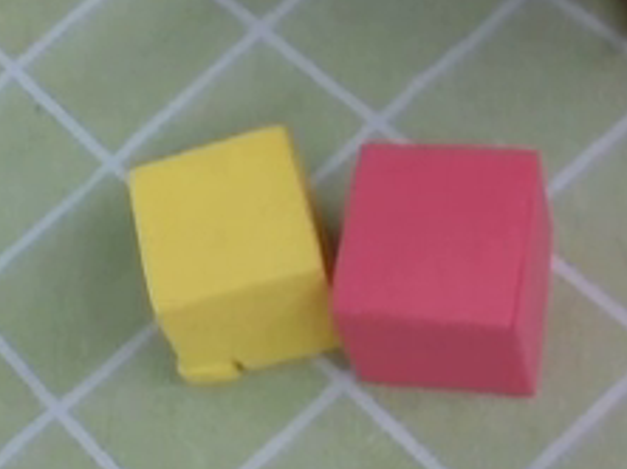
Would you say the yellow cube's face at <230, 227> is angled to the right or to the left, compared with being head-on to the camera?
to the left
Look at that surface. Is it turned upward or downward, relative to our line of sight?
upward
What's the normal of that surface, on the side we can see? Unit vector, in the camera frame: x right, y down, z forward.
[-0.19, -0.43, -0.88]
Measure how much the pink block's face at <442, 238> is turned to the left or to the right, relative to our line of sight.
to the left by 11 degrees
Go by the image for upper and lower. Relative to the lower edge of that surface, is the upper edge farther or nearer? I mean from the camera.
farther
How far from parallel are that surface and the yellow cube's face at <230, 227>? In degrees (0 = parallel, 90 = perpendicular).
2 degrees
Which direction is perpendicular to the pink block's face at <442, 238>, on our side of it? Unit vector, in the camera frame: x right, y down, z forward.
[-0.23, -0.44, -0.87]
